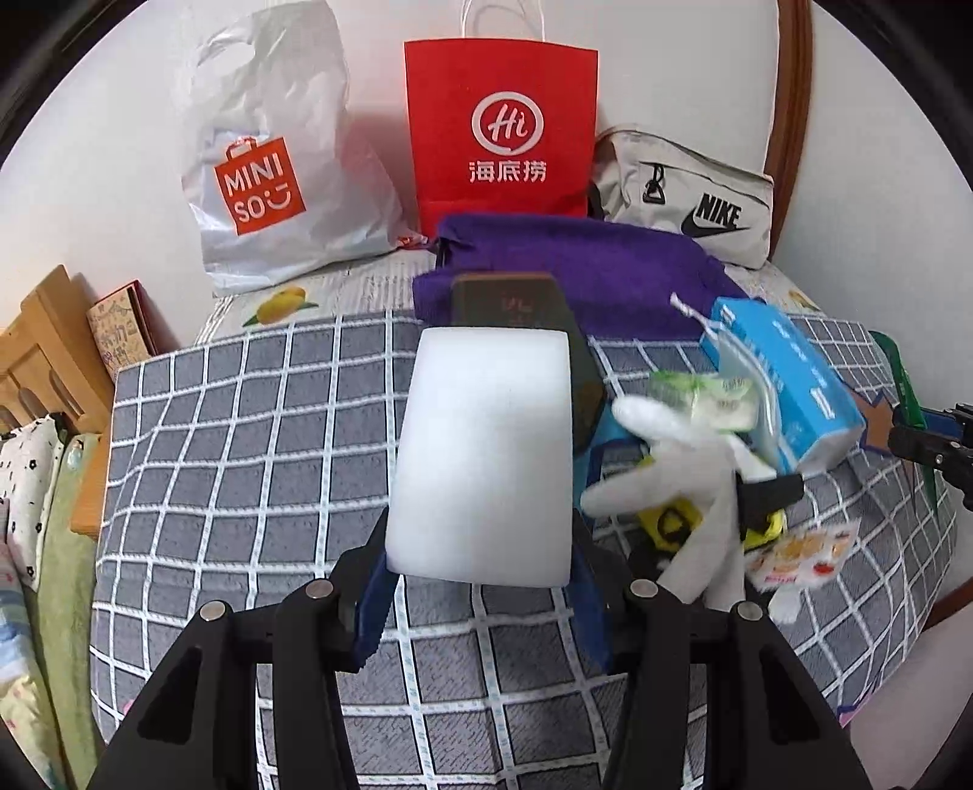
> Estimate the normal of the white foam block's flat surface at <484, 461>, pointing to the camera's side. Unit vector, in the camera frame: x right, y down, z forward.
x=-0.04, y=-0.48, z=-0.88
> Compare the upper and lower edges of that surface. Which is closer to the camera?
lower
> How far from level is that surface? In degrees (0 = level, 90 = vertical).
16 deg
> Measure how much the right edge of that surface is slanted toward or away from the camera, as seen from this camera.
toward by 3 deg
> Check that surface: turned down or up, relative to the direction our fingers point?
up
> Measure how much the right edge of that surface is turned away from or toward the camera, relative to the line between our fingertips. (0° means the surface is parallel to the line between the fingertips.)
toward by 4 deg
